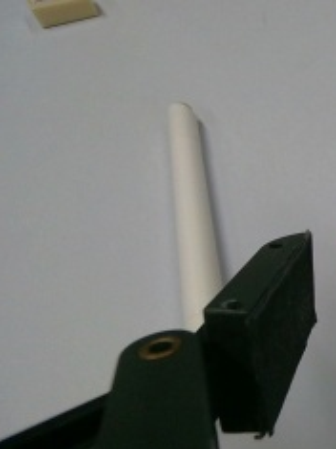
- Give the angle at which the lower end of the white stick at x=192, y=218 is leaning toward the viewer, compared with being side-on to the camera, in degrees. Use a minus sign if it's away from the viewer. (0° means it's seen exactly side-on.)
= 44
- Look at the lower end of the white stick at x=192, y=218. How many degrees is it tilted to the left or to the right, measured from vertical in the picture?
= Right by 6 degrees
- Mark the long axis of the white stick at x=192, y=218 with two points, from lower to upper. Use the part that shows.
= x=203, y=328 and x=182, y=104
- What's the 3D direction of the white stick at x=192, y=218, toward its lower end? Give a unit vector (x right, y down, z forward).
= x=0.03, y=0.76, z=-0.65
